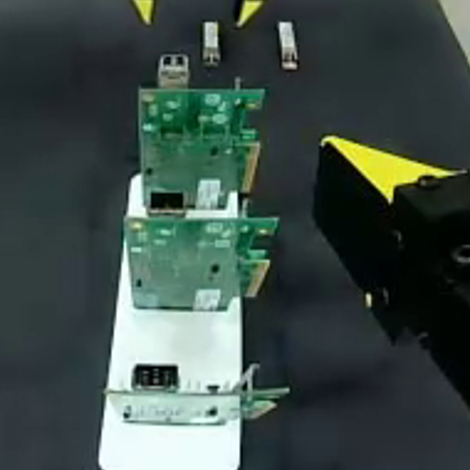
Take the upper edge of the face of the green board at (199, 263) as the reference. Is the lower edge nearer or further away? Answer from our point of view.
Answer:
further away
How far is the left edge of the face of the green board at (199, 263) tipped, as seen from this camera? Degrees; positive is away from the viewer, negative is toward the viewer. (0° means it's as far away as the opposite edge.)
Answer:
-1
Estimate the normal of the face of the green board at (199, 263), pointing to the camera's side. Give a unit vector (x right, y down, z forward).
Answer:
x=0.06, y=0.89, z=-0.46
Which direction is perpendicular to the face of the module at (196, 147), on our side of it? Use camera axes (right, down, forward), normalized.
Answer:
x=0.04, y=0.89, z=-0.45
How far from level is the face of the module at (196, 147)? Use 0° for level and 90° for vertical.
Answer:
89°
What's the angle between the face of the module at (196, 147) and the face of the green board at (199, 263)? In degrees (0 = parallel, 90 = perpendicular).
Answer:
1°
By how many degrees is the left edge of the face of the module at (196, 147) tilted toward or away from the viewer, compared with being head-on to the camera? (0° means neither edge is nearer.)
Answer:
0°
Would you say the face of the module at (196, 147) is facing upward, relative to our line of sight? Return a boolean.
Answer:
false
